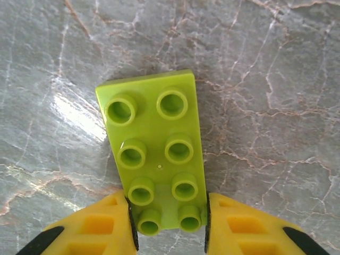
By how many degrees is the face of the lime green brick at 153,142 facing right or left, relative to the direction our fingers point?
0°
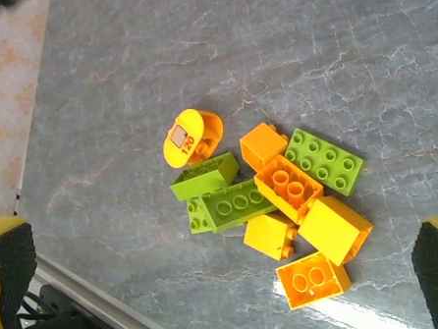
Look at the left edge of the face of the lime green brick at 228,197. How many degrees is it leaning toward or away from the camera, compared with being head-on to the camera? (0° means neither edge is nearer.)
toward by 12°
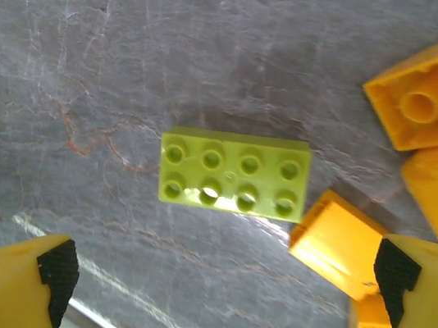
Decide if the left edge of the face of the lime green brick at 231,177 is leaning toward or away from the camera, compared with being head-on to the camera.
away
